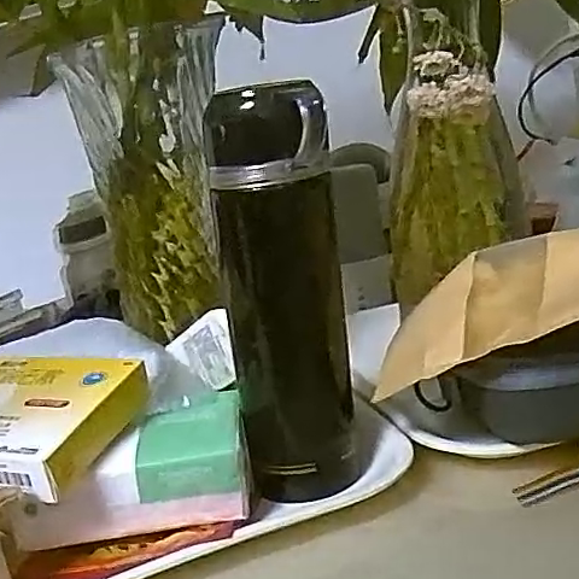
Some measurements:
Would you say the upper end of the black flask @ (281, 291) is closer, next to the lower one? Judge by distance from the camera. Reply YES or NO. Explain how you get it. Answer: Ends: upper (253, 85); lower (314, 500)
Axis, lower to upper (right, down, forward): x=-0.15, y=-0.96, z=-0.25
Result: YES
